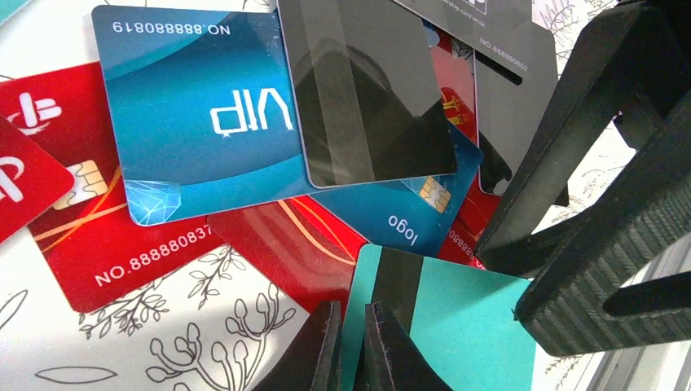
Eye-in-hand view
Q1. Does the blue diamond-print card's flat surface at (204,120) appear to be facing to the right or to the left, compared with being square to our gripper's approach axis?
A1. To the right.

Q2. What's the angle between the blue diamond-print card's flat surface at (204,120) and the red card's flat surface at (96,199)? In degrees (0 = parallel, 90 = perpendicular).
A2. 2°.

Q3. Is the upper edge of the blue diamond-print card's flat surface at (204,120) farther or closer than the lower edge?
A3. Farther.

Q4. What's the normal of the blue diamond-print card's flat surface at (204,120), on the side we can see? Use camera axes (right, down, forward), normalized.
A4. (0.41, -0.19, -0.89)

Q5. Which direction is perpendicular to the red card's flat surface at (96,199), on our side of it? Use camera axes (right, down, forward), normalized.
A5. (0.41, -0.16, -0.90)

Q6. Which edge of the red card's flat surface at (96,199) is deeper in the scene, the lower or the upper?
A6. The upper edge.

